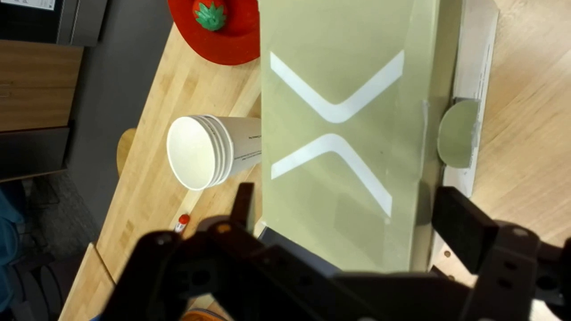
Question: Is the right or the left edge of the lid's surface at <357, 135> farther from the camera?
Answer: left

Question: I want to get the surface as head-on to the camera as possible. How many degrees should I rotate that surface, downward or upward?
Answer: turn it up by 9°

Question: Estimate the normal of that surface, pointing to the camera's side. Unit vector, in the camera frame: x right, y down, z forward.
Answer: [-0.69, 0.19, -0.70]

